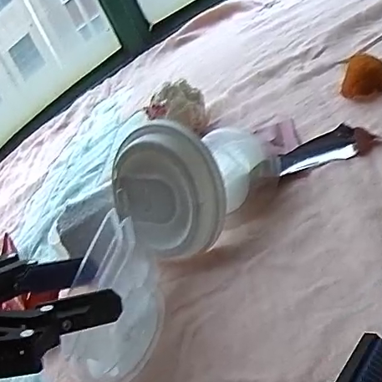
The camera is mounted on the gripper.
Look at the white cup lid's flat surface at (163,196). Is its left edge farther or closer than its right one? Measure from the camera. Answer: farther
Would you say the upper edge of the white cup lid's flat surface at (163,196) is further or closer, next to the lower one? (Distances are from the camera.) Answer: closer
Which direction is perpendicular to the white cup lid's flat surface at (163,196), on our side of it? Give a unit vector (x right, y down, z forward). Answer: [-0.51, 0.28, -0.81]
